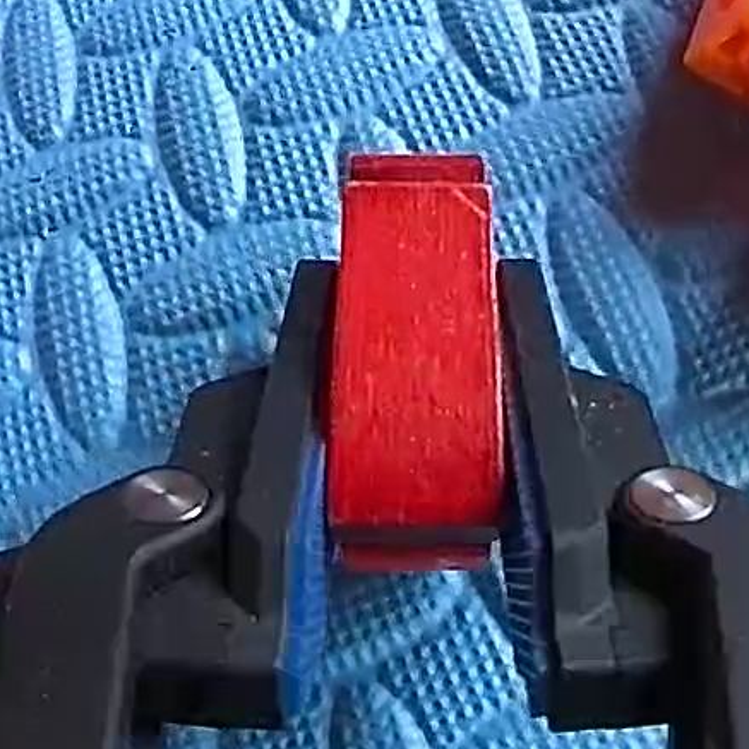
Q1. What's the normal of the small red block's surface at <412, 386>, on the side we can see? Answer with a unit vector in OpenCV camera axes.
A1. [-0.09, -0.30, -0.95]

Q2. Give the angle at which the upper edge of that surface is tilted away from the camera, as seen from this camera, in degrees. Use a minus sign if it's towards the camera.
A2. 17

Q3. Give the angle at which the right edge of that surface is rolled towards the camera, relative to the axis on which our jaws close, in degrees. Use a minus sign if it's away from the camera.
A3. 3

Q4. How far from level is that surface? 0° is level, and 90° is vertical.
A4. 1°

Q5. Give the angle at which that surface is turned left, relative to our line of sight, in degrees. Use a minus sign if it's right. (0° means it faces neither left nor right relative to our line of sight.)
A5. 3

